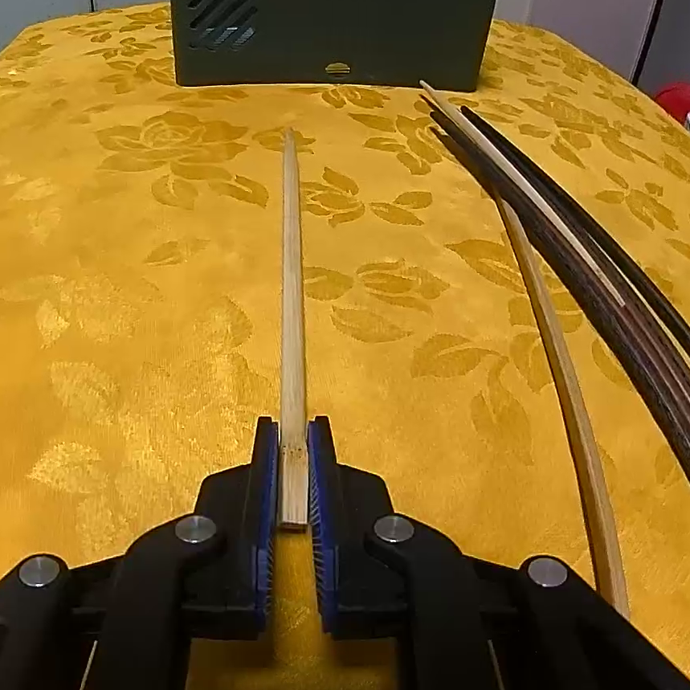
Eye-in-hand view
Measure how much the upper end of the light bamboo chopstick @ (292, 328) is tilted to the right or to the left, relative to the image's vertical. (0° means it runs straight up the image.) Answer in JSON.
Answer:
{"direction": "none", "degrees": 0}
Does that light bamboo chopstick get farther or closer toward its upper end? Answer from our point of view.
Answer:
Farther
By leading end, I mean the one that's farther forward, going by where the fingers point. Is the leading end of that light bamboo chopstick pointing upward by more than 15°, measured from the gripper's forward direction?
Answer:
Yes
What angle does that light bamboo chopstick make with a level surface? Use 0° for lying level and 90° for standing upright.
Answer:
1°
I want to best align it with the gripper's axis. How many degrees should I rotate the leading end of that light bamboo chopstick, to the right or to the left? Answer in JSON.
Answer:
{"turn": "left", "degrees": 1}
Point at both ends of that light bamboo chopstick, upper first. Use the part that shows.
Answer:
(291, 129) and (292, 527)
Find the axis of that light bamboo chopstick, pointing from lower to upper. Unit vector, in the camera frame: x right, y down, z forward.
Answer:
(-0.07, -0.77, 0.63)
